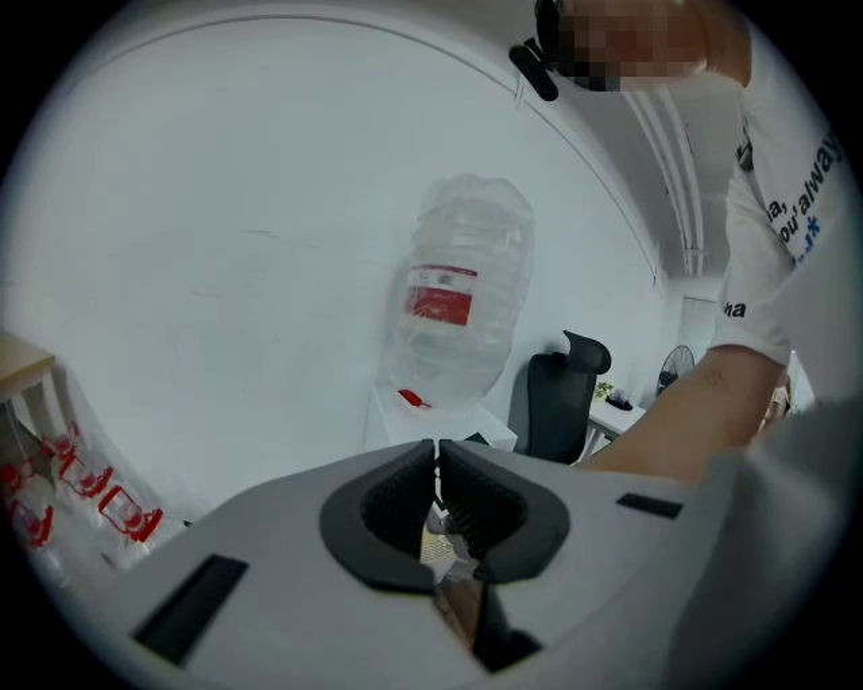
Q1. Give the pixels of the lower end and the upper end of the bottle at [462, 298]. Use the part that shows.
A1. [436, 410] and [486, 176]

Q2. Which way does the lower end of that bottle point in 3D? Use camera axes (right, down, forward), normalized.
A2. (-0.20, 0.96, 0.20)

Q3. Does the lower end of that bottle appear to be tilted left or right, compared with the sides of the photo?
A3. left

